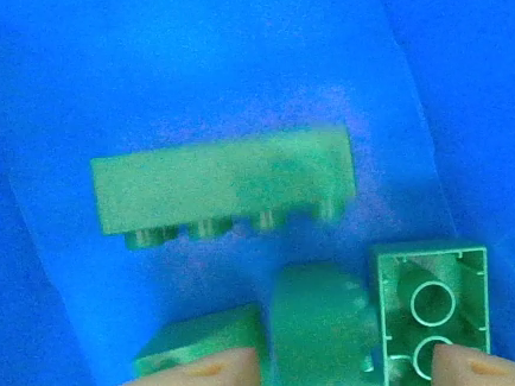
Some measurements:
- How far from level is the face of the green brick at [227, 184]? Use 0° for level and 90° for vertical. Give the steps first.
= Normal (right, down, forward): x=-0.10, y=0.04, z=-0.99
Up: x=-0.07, y=0.03, z=-1.00
Result: 2 degrees
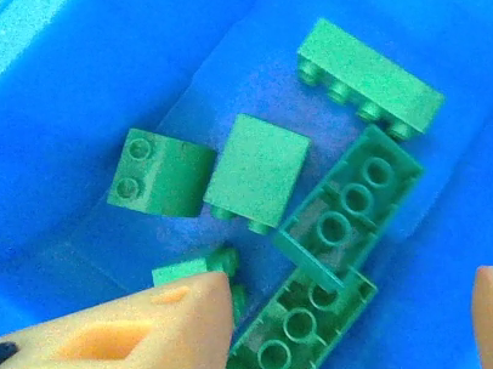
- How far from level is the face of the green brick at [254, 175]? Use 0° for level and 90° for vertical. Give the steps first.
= Normal (right, down, forward): x=-0.15, y=-0.01, z=-0.99
Up: x=-0.13, y=0.01, z=-0.99
Result: 2 degrees
